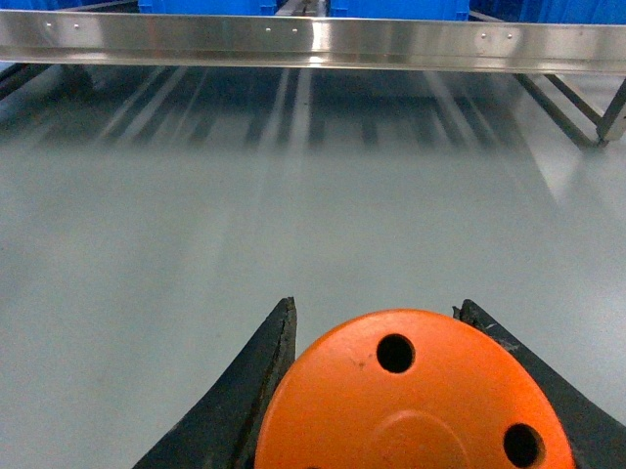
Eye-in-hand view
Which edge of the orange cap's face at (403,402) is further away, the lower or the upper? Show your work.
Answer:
Normal (right, down, forward): x=-0.08, y=-0.53, z=-0.84
Result: the upper edge
